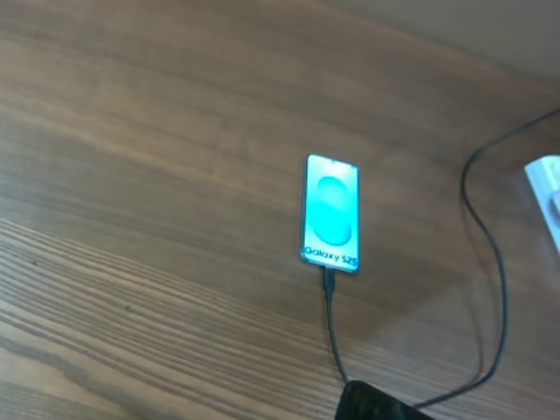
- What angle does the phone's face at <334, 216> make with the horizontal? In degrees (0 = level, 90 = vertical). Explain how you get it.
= Normal (right, down, forward): x=0.45, y=-0.43, z=-0.78
Up: x=0.45, y=-0.43, z=-0.79
Result: 0°
